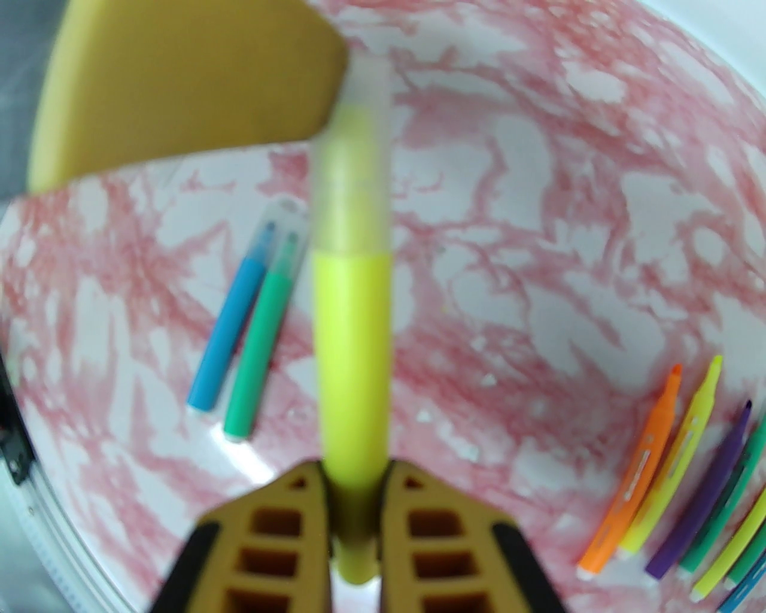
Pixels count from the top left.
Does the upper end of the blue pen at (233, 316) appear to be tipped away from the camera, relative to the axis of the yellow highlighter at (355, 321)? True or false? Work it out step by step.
Ends: upper (272, 221); lower (199, 411)
Axis, lower to upper (right, down, forward): x=0.33, y=-0.93, z=0.15
Other ends: upper (354, 53); lower (357, 583)
Other axis, lower to upper: x=0.01, y=-0.97, z=-0.24
Result: True
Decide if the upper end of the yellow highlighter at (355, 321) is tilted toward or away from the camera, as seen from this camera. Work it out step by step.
Ends: upper (354, 53); lower (357, 583)
Axis, lower to upper (right, down, forward): x=0.01, y=-0.97, z=-0.24
Result: Toward the camera
